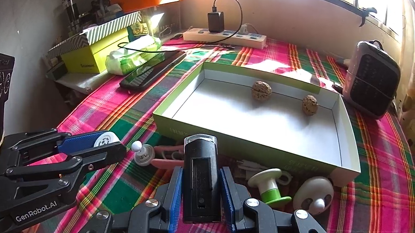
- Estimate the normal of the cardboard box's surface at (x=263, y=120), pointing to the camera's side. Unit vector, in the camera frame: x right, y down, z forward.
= x=-0.05, y=-0.72, z=-0.69
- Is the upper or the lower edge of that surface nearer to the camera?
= the lower edge
